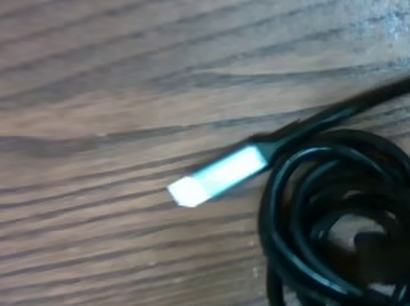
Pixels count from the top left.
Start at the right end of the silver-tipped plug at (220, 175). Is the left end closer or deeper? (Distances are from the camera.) Deeper
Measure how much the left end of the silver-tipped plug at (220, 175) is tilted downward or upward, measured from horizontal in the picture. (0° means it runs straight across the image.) 27 degrees downward
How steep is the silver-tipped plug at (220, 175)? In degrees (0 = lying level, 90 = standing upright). 1 degree
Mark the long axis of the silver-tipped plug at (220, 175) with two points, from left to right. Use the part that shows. (174, 199) and (264, 153)
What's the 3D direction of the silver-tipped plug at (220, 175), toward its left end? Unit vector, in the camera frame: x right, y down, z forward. x=-0.82, y=0.47, z=0.33
